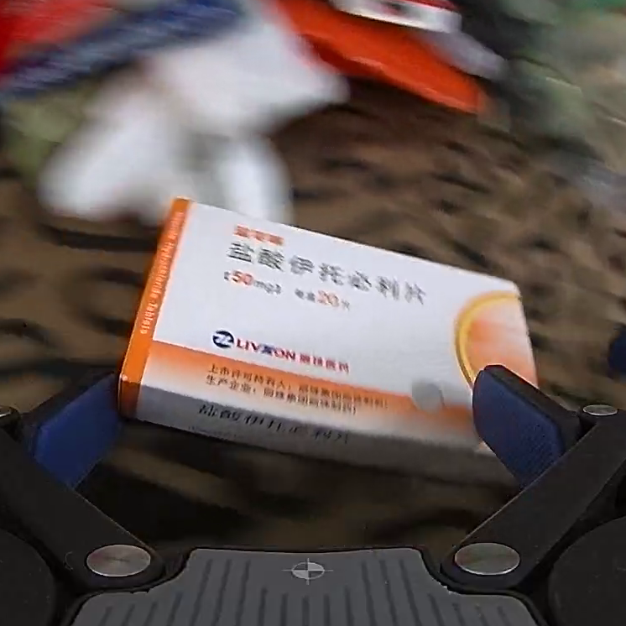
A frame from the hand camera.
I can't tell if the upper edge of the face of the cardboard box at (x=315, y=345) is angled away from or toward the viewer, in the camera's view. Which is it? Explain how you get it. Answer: Normal (right, down, forward): (0.31, -0.51, -0.80)
Result: away
